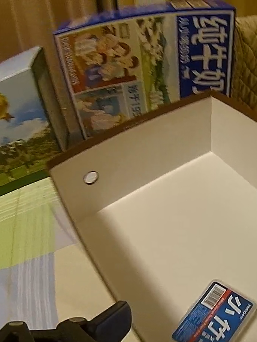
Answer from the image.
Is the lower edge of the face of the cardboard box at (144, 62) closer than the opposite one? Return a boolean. False
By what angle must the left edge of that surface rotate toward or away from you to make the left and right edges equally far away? Turn it away from me by 2°.
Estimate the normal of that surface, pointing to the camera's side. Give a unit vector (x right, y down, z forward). (0.02, 0.66, -0.75)
